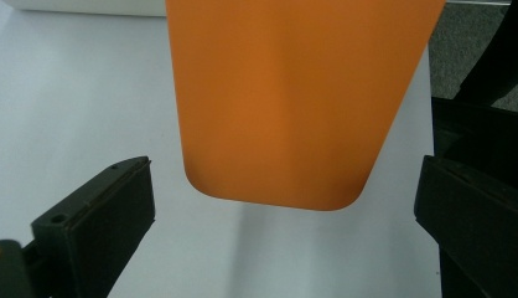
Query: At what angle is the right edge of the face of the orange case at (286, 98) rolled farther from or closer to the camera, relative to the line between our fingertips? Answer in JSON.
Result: {"direction": "closer", "degrees": 6}
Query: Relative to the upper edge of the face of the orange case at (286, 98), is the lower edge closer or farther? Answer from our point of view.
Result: farther
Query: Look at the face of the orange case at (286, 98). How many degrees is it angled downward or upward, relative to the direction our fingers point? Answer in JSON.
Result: {"direction": "down", "degrees": 19}
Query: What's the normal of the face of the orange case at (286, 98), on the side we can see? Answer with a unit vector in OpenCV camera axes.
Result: [-0.09, 0.59, -0.80]
